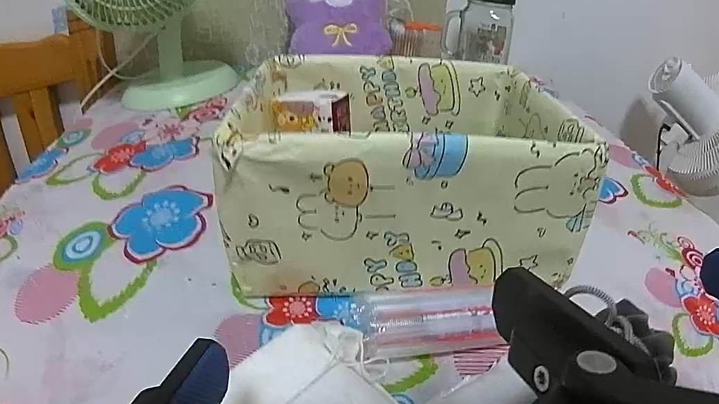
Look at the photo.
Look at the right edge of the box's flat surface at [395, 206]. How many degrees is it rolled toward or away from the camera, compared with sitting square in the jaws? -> Away by 7 deg
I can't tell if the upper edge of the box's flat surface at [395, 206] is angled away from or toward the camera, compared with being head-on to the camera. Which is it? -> Toward
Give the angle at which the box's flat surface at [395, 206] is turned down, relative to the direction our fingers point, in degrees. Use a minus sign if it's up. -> 22
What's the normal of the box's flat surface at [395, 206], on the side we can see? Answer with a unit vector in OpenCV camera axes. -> [0.06, 0.56, -0.83]
